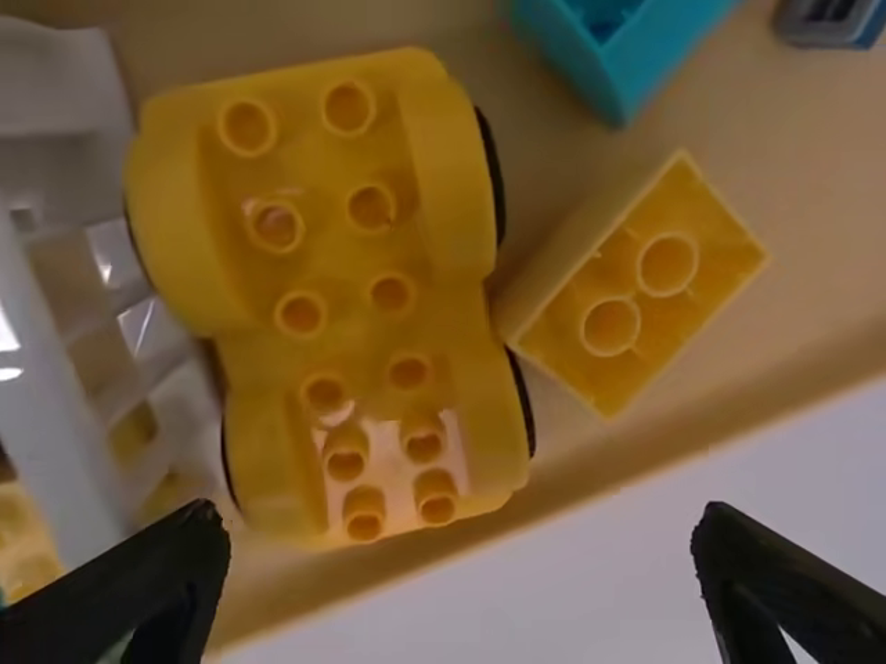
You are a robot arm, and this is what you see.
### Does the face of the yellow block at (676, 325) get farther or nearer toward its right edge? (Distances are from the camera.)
farther

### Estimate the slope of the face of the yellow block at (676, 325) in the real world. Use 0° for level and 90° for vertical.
4 degrees

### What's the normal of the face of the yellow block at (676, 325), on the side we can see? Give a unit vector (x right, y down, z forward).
(0.11, 0.28, -0.95)

